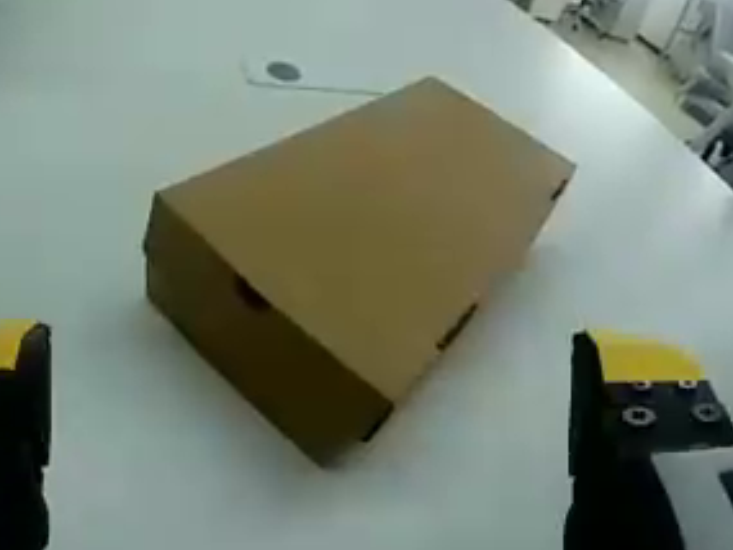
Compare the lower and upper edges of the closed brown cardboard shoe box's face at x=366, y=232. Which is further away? The upper edge
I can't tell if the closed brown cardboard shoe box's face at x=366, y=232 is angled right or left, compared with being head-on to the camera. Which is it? Right
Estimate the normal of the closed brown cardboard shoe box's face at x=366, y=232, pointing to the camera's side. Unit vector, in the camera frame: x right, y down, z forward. (0.31, -0.64, -0.70)
